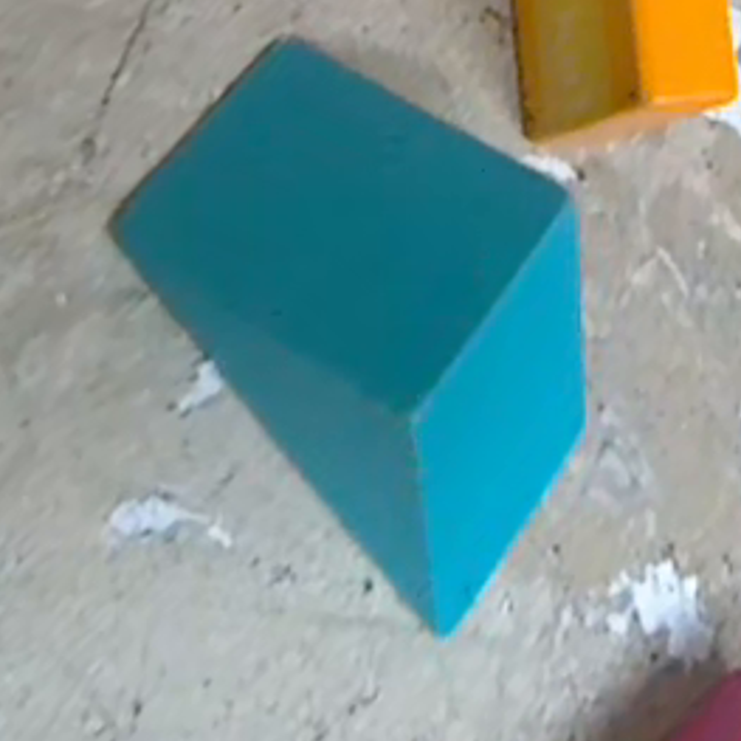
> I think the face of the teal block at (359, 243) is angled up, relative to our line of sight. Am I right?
yes
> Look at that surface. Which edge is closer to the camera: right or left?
the right edge
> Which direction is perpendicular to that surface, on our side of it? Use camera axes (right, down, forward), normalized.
[-0.17, -0.47, -0.86]
